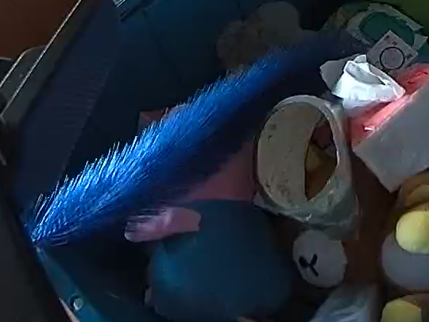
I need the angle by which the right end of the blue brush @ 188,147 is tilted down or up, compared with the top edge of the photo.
up by 36°
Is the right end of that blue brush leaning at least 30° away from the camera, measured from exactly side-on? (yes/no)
no
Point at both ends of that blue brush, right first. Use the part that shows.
332,29 and 37,248
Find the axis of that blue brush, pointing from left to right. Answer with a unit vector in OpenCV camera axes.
(0.73, -0.62, 0.27)
